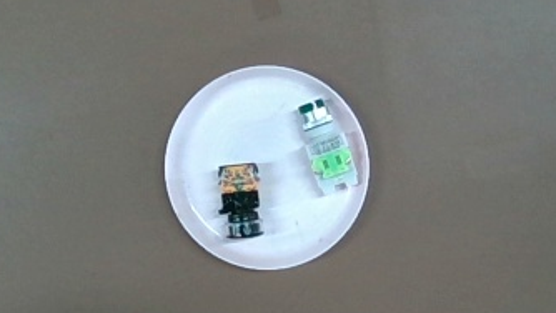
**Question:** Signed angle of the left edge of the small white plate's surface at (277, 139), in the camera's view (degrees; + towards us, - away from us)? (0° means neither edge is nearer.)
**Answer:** -1

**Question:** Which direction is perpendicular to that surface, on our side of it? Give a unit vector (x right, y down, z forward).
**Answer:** (-0.02, 0.01, -1.00)

